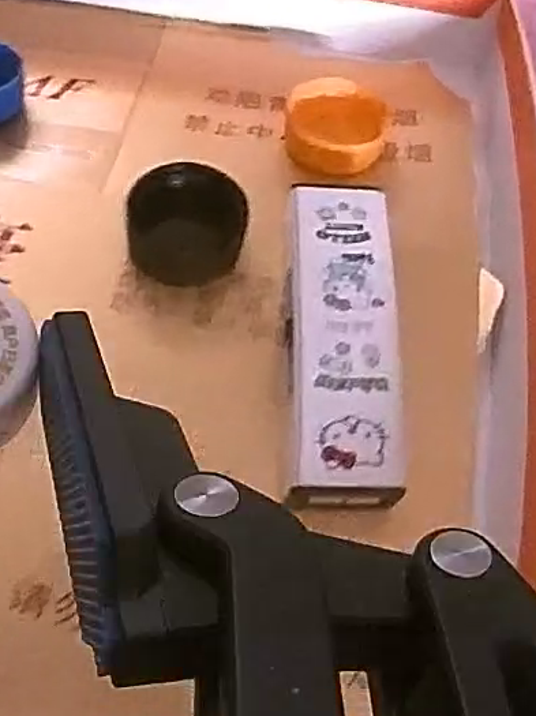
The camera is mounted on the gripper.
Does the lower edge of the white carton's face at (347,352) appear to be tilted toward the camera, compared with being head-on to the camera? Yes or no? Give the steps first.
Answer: Normal (right, down, forward): x=0.13, y=-0.45, z=-0.88
Result: yes
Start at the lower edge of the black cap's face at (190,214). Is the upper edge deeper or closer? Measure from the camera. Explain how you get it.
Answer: Normal (right, down, forward): x=0.09, y=-0.31, z=-0.94
Result: deeper
